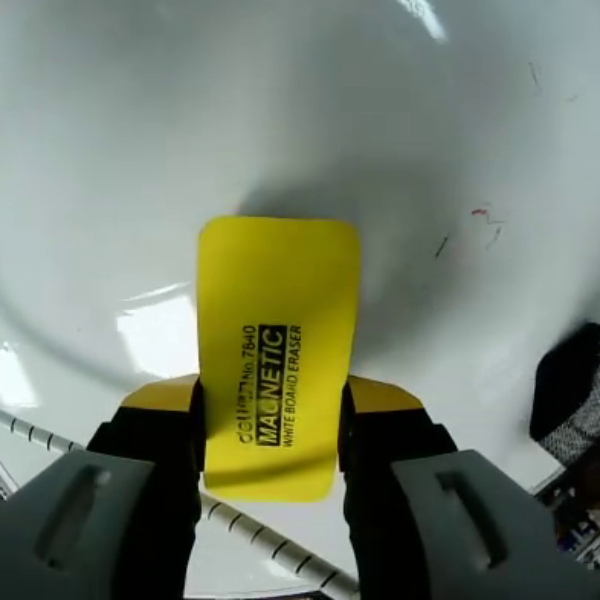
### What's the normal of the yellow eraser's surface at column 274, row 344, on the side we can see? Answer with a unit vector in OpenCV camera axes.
[0.08, 0.11, -0.99]

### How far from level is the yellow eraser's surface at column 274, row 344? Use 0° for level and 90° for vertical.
7 deg.

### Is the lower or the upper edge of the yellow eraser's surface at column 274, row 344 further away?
The lower edge.

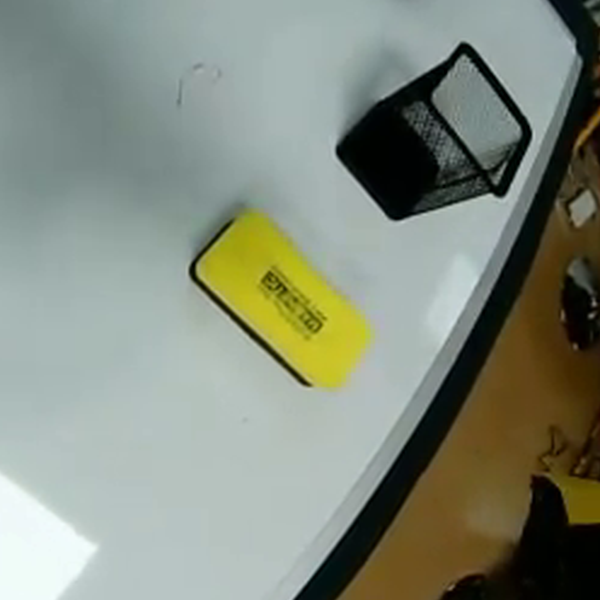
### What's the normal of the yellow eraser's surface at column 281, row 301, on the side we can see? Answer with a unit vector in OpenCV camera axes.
[0.48, -0.08, -0.87]

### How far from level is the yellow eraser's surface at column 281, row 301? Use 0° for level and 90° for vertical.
1 deg.

